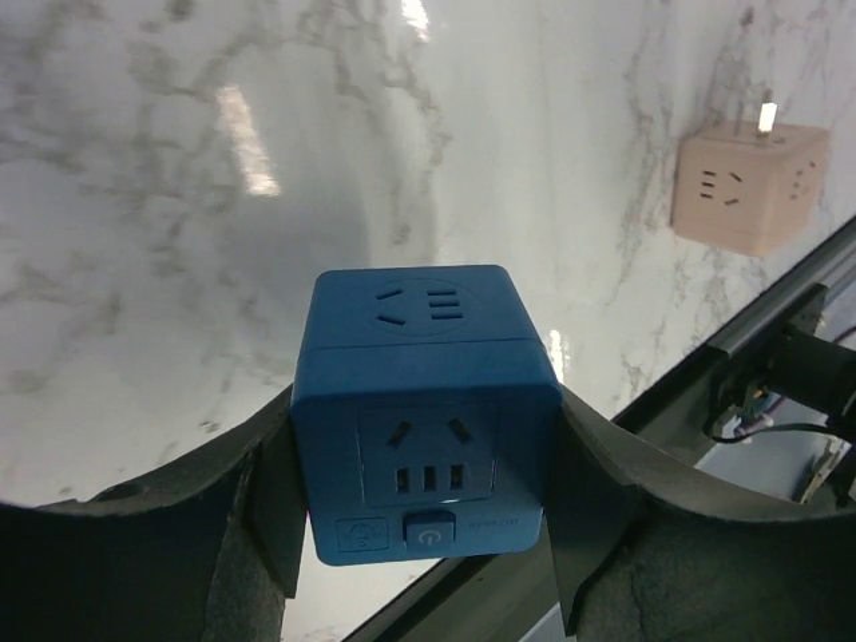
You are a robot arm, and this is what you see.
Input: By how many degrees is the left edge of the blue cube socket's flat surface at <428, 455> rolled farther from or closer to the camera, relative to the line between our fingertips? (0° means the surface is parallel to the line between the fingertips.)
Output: closer to the camera by 7°
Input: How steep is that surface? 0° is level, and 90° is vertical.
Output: 29°
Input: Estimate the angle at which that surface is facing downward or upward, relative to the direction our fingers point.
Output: upward by 22°
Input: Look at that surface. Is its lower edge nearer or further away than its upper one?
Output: further away
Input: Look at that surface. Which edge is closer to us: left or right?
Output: the left edge
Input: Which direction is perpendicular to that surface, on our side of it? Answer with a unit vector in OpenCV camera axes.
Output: [0.11, 0.47, -0.87]
